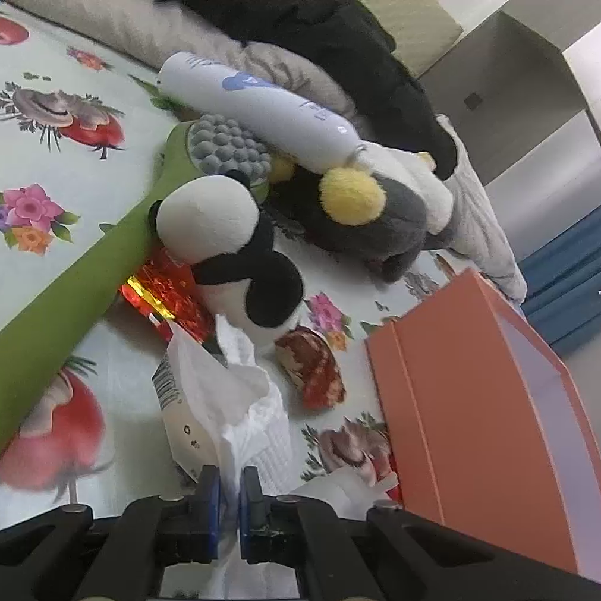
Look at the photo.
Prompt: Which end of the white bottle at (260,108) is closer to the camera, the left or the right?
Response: Right

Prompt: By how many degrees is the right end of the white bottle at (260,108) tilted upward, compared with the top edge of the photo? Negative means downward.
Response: -26

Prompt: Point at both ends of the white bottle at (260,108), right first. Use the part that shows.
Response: (354,160) and (162,66)

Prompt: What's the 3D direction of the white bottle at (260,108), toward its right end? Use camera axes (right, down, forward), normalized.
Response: [0.80, 0.58, -0.14]

